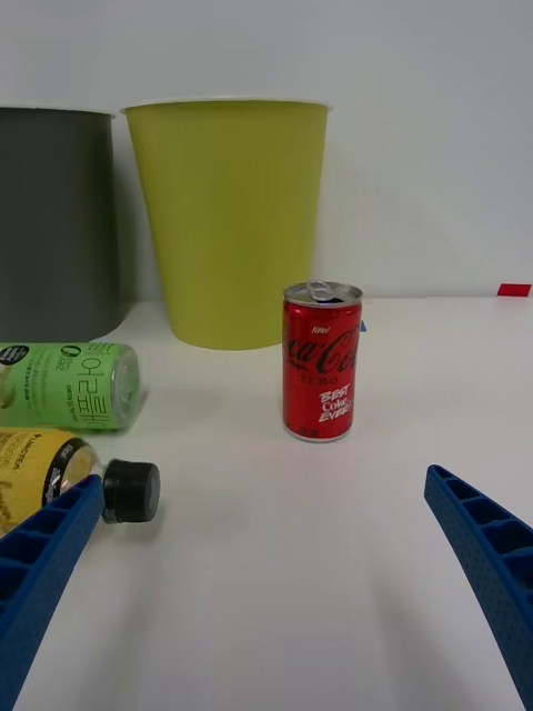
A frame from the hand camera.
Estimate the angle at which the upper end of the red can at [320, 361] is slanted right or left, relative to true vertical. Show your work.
Ends: upper [319, 281]; lower [321, 440]
Axis, lower to upper (right, down, forward): [-0.06, -0.90, -0.43]
Up: [-0.01, -0.90, -0.43]
Result: Left by 3 degrees.
